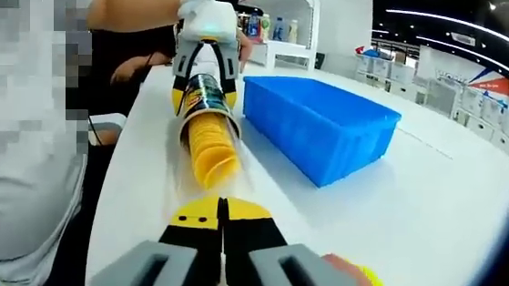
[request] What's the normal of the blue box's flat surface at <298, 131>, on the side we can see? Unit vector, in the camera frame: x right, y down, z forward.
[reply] [-0.90, 0.19, -0.39]
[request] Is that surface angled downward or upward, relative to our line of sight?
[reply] Down
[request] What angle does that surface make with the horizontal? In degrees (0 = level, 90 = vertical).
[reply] 86°
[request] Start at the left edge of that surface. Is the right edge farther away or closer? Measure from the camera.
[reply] Closer
